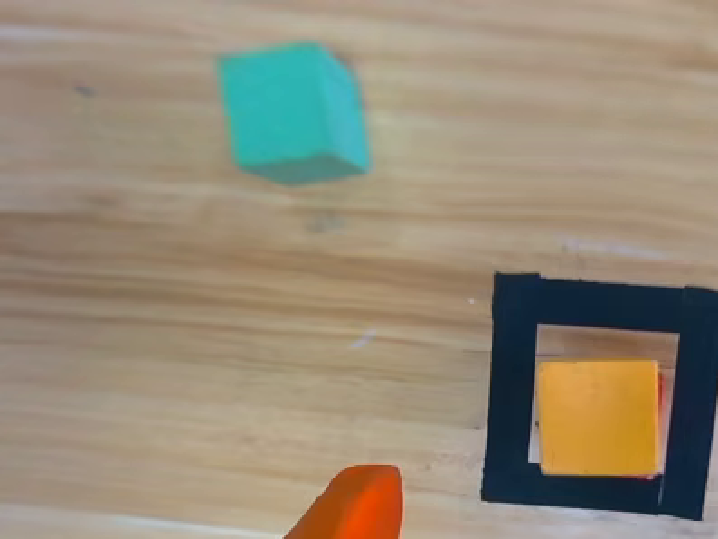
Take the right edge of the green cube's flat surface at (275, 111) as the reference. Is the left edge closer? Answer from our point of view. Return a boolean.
False
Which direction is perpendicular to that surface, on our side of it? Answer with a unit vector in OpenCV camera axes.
(-0.36, -0.06, -0.93)
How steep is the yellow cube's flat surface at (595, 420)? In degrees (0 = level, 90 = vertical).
1°
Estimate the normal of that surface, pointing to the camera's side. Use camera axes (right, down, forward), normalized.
(-0.38, -0.04, -0.93)
